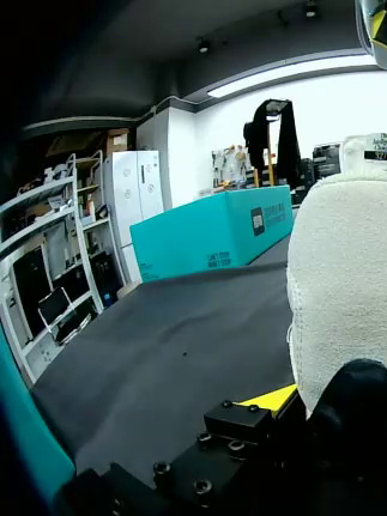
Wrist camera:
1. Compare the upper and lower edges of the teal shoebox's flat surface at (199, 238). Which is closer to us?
upper
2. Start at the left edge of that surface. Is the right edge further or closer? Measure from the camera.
closer
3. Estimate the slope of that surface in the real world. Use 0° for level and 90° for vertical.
90 deg
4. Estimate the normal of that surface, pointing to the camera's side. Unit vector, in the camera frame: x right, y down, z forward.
x=-0.60, y=0.30, z=-0.74
